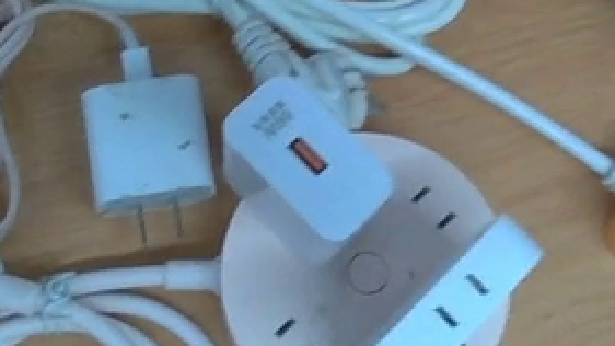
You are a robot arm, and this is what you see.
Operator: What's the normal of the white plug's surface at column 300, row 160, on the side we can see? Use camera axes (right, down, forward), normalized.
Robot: x=0.09, y=-0.27, z=-0.96
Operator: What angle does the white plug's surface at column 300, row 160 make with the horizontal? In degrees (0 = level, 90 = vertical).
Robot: 1°
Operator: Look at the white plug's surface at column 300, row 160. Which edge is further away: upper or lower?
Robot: Upper
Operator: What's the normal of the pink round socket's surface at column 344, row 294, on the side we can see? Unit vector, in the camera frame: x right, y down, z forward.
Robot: x=0.10, y=-0.26, z=-0.96
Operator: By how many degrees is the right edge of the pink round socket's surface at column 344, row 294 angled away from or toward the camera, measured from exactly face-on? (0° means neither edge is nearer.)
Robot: 8° away
